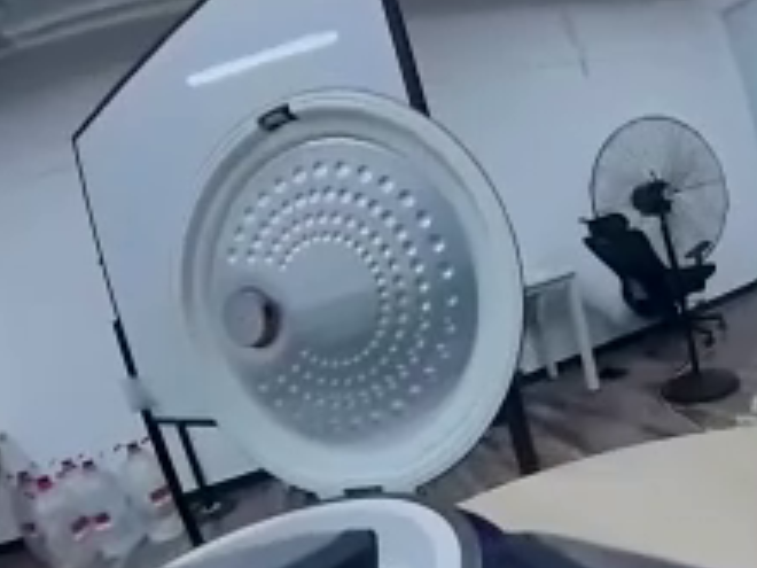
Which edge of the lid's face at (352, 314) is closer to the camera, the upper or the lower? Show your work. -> Normal (right, down, forward): (-0.44, 0.10, -0.89)
Result: Upper
